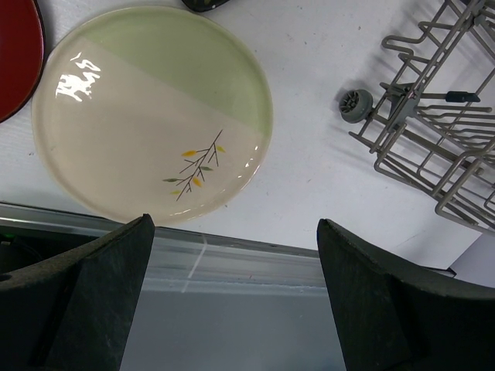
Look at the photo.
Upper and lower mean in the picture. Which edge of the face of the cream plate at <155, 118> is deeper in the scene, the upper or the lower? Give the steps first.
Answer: Normal (right, down, forward): [0.35, 0.53, -0.77]
Result: Lower
